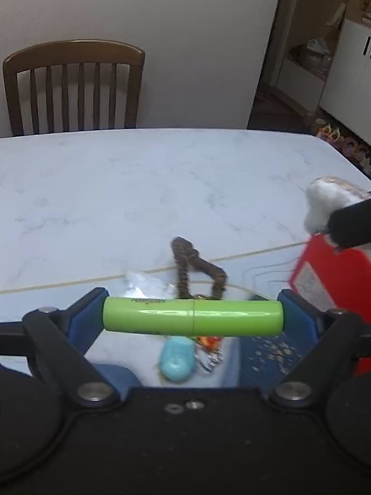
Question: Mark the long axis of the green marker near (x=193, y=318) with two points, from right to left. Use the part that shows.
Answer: (x=284, y=317) and (x=102, y=315)

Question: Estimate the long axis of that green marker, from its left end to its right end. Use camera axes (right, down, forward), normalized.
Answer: (1.00, 0.01, -0.04)

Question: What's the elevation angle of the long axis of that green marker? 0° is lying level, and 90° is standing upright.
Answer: 9 deg

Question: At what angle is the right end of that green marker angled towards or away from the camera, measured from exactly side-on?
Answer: towards by 1 deg

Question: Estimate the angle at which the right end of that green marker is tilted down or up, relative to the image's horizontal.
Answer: down by 1 deg

